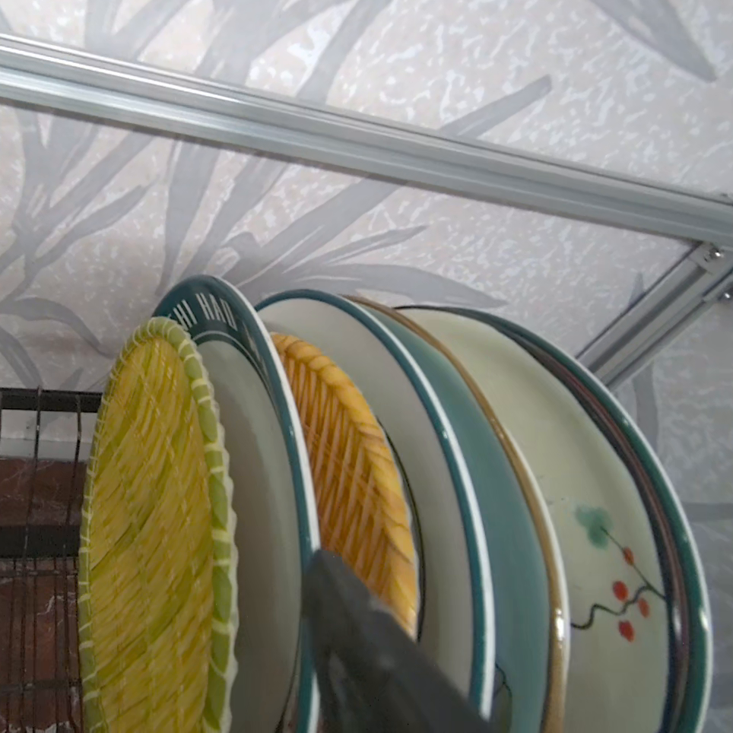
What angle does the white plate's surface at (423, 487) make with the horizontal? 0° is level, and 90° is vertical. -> 85°
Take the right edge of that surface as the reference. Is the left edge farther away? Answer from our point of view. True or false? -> True
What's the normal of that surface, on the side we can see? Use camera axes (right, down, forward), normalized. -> x=-0.73, y=-0.11, z=-0.67
